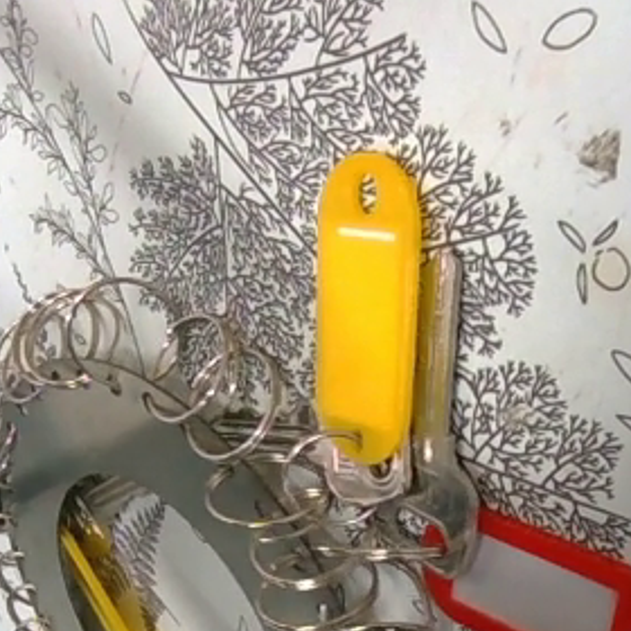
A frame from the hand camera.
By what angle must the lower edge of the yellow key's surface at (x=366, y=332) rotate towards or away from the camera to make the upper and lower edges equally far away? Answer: Turn it towards the camera by 9°
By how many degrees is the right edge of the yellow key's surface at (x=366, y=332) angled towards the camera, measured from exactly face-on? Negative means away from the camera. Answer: 39
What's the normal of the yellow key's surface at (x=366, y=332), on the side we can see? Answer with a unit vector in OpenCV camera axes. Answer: [-0.67, 0.12, -0.74]
